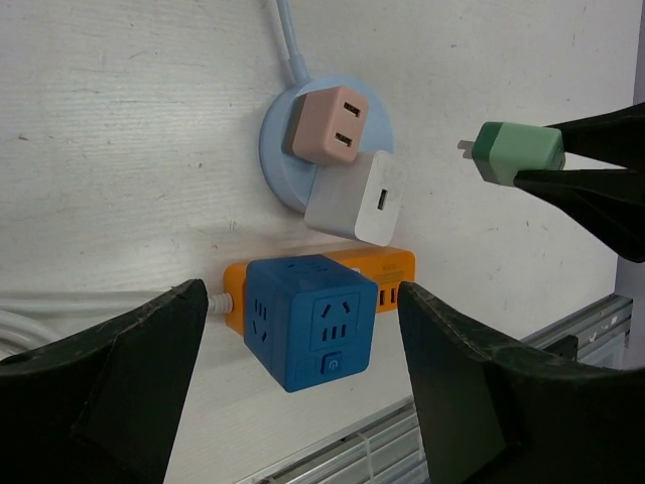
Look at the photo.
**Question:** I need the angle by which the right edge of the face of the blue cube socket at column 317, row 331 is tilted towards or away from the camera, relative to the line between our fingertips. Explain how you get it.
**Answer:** Normal (right, down, forward): [0.53, 0.23, -0.82]
Line between the fingertips: [1.00, 0.00, 0.01]
Result: away from the camera by 31°

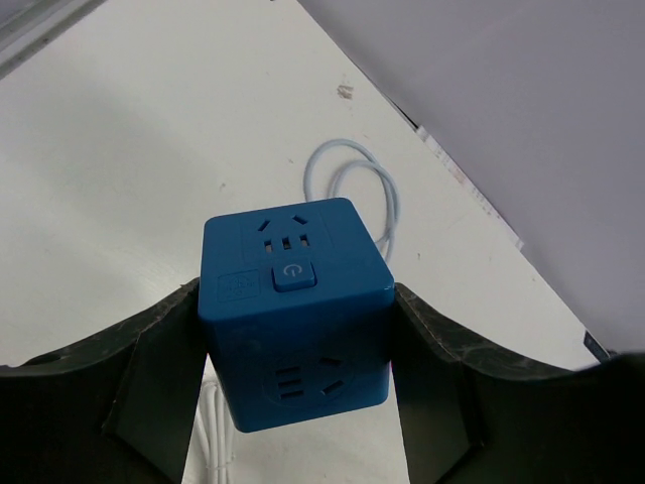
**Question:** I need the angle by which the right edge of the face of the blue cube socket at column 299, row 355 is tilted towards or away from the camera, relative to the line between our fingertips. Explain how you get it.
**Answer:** Normal (right, down, forward): [0.19, 0.52, -0.83]
Line between the fingertips: [1.00, 0.00, 0.01]
Result: away from the camera by 11°

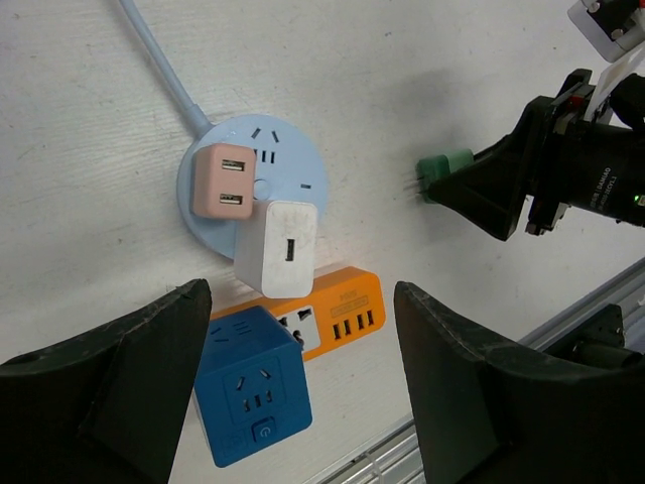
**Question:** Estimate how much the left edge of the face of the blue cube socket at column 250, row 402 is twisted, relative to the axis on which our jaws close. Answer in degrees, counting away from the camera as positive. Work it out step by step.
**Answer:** Normal (right, down, forward): [0.45, 0.18, -0.88]
Line between the fingertips: [1.00, 0.00, 0.01]
Result: -26

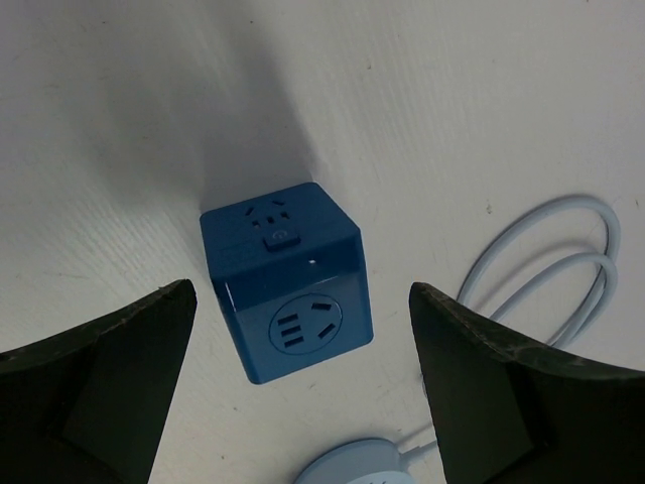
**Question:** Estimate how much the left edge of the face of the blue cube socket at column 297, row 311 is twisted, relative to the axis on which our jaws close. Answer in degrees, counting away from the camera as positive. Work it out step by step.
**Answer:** Normal (right, down, forward): [0.34, 0.44, -0.83]
Line between the fingertips: [1.00, 0.00, 0.01]
Result: -19

